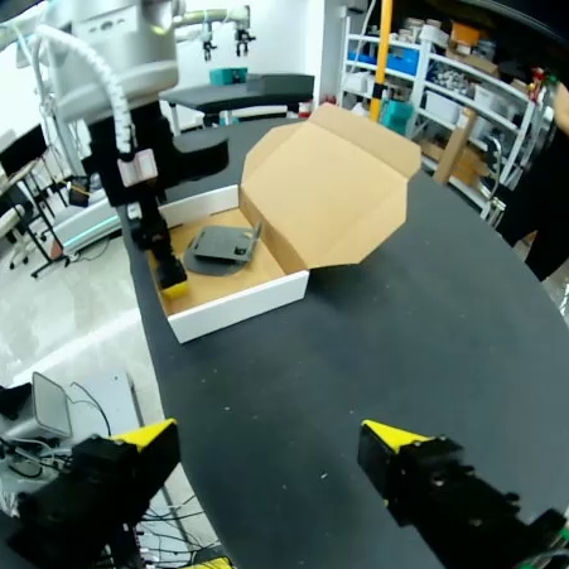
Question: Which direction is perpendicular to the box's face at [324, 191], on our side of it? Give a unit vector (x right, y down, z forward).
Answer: x=-0.55, y=-0.23, z=-0.80

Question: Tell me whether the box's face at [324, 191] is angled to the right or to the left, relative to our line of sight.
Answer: left

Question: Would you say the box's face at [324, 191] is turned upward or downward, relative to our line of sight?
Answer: up

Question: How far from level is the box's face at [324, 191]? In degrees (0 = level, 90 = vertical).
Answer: 43°

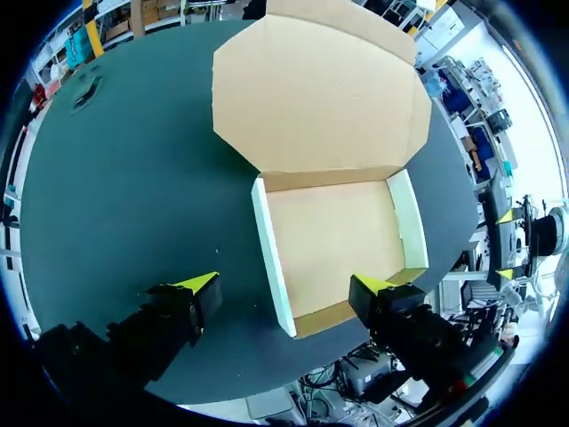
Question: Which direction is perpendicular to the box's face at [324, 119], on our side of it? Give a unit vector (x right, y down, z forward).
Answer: x=0.34, y=0.51, z=-0.79

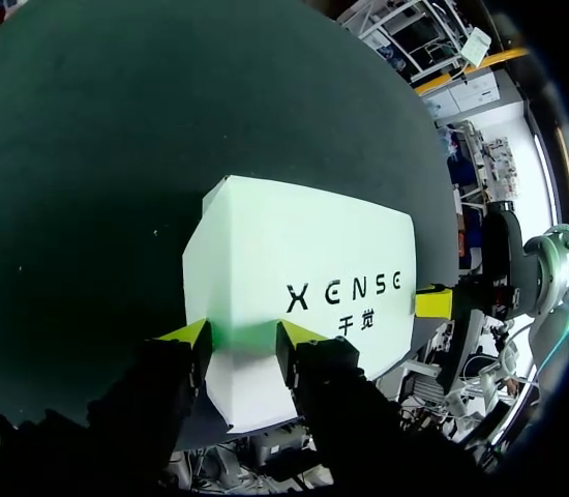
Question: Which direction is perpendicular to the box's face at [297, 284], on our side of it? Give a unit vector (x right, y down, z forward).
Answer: x=0.52, y=-0.03, z=-0.85

